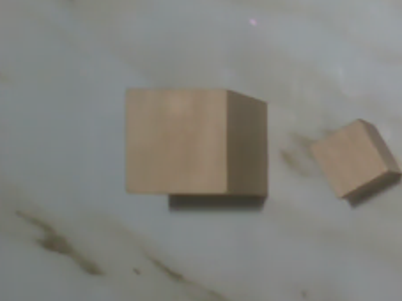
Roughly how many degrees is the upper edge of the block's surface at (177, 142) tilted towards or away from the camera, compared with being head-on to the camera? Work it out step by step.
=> Normal (right, down, forward): x=-0.43, y=-0.06, z=-0.90
Result: Away from the camera by 5°
